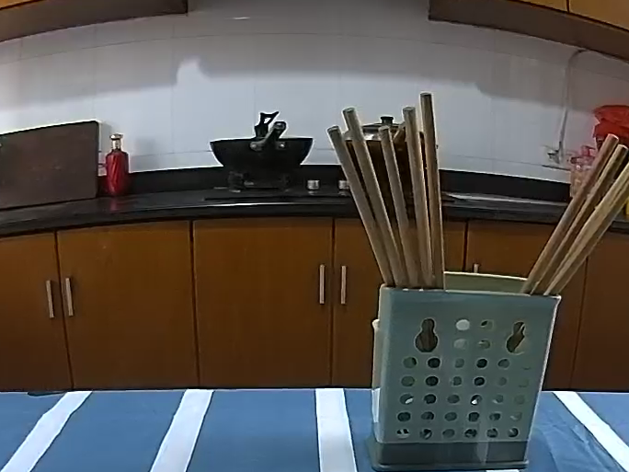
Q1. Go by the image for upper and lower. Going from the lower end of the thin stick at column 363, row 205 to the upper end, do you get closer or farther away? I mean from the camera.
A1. Closer.

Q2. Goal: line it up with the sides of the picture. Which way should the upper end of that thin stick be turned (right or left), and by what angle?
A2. Turn it right by 20 deg.

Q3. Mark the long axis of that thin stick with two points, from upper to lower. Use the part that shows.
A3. column 332, row 126 and column 391, row 286

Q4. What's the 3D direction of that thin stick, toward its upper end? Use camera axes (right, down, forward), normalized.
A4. [-0.35, -0.84, -0.41]

